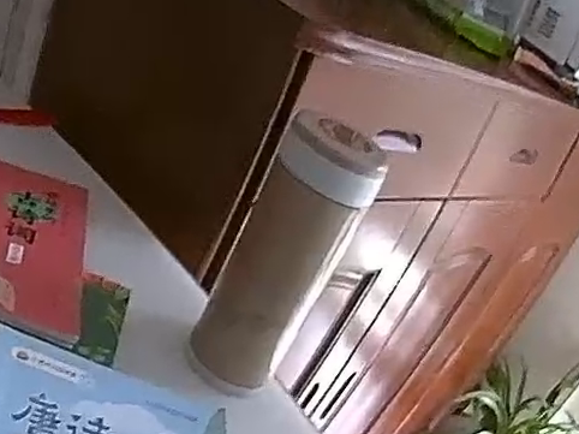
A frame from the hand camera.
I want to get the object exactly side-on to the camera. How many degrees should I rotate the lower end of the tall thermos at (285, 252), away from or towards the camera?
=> Turn it 30° towards the camera.
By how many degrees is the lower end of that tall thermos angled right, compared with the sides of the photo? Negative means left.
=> -26
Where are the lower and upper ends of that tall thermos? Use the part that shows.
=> (217, 381) and (345, 121)
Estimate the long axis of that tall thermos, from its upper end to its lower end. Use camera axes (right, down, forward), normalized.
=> x=-0.40, y=0.80, z=0.44
